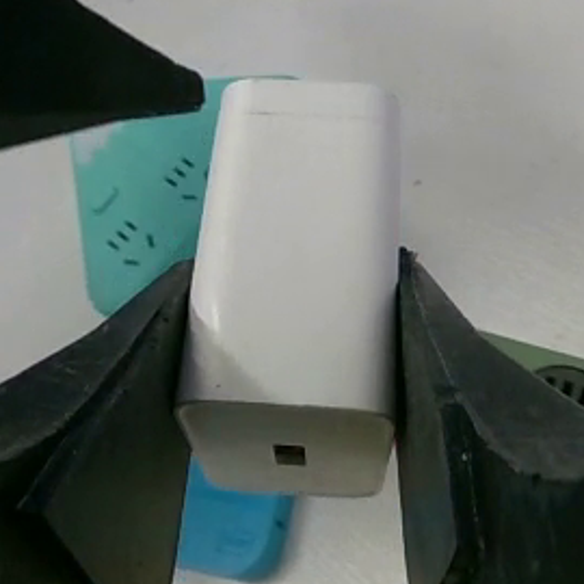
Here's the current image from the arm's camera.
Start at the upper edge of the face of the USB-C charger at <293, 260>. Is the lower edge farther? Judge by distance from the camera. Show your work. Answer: Normal (right, down, forward): (0.00, -0.38, -0.92)
Result: no
